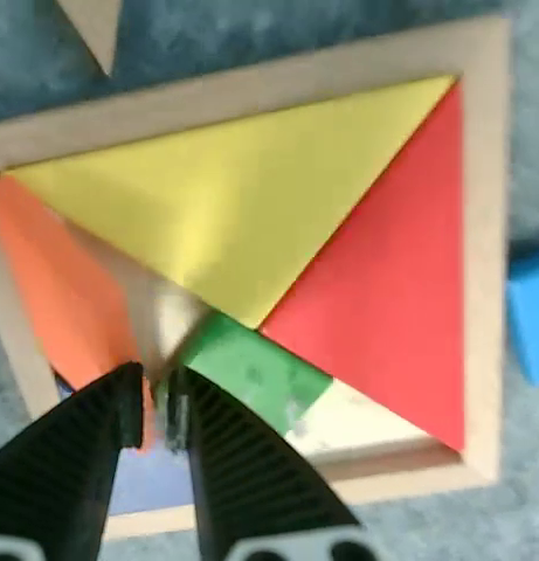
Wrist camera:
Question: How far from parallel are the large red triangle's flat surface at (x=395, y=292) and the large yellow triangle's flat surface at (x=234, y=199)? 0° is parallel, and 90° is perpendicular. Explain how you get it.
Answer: Normal (right, down, forward): (0.16, 0.38, -0.91)
Other normal: (0.14, 0.37, -0.92)
Result: 1 deg

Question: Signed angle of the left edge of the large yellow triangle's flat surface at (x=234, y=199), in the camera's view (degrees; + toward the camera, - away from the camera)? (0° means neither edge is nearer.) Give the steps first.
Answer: Normal (right, down, forward): (0.14, 0.37, -0.92)
Result: 5

